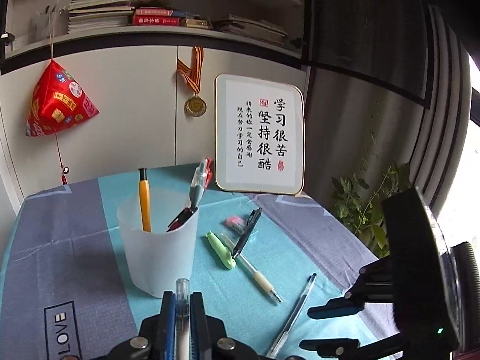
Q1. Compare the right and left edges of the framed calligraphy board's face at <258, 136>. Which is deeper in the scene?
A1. right

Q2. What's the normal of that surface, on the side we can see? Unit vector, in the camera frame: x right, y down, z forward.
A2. (0.29, 0.03, -0.96)

